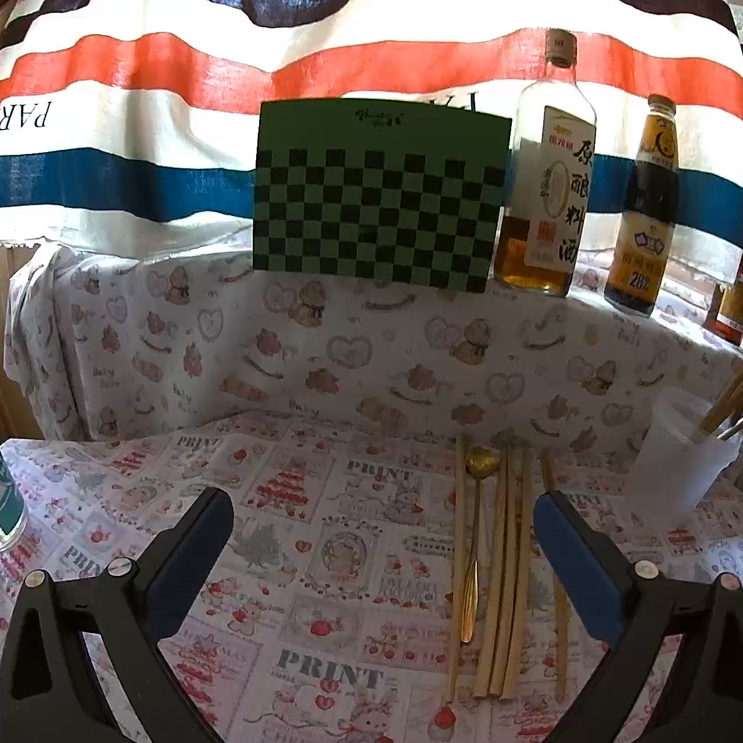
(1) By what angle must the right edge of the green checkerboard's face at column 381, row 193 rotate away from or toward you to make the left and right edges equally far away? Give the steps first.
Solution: Normal (right, down, forward): x=-0.12, y=0.48, z=-0.87
Result: Turn it away from me by 5°
